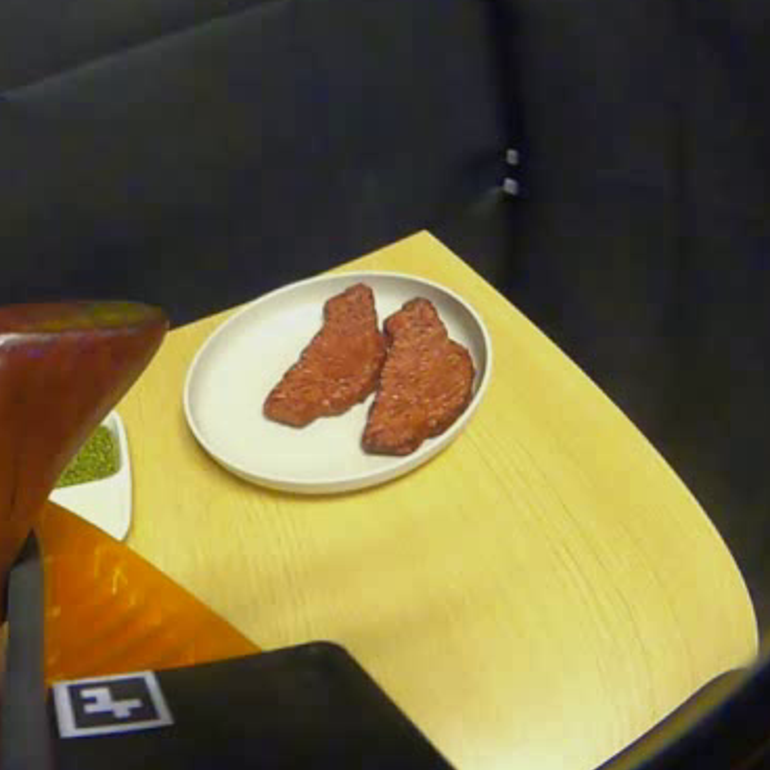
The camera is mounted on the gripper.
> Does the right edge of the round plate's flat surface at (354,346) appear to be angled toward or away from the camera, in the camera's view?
Toward
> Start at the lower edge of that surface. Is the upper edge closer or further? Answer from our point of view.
Further
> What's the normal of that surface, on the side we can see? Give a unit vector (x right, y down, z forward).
[-0.18, -0.56, -0.81]
